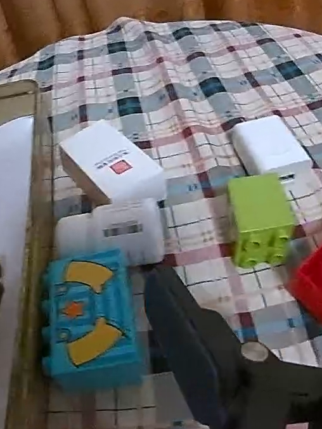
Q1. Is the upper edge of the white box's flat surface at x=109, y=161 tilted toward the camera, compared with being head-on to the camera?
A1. No.

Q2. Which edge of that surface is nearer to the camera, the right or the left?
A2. The right edge.

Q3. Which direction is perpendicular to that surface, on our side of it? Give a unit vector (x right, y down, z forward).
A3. [-0.08, -0.66, -0.75]

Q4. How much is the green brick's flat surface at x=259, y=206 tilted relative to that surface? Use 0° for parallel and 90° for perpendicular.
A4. 2°.

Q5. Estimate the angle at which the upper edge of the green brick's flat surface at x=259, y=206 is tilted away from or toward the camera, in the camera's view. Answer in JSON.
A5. {"direction": "away", "degrees": 41}

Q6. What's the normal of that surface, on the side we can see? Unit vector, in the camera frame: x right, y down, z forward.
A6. [-0.09, -0.64, -0.76]

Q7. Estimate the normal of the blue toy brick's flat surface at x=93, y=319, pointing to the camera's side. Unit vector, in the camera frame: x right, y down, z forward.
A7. [-0.07, -0.65, -0.76]

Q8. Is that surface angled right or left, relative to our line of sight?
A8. Left.

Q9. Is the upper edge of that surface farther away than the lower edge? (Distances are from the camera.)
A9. Yes.

